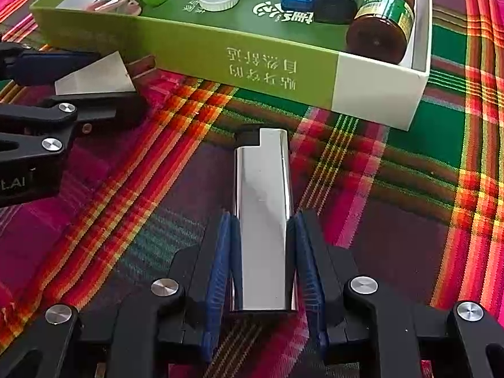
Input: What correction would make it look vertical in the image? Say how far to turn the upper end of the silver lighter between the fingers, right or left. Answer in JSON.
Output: {"turn": "none", "degrees": 0}
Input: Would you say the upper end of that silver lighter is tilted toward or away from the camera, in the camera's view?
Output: away
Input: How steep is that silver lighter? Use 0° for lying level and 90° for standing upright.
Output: 2°
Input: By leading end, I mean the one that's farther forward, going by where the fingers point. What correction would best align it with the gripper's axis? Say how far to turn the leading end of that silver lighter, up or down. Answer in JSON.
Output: {"turn": "down", "degrees": 39}
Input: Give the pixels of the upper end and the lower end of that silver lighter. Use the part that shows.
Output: <261, 125> and <262, 312>
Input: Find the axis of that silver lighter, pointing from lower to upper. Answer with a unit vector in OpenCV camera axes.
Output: x=0.01, y=-0.89, z=0.46
